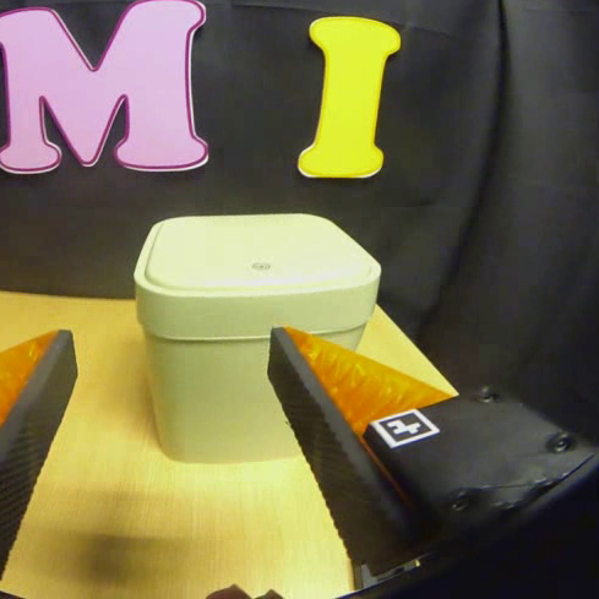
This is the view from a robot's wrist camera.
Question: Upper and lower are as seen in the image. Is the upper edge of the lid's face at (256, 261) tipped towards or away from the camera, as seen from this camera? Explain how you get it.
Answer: Normal (right, down, forward): [0.09, -0.85, -0.52]
Result: away from the camera

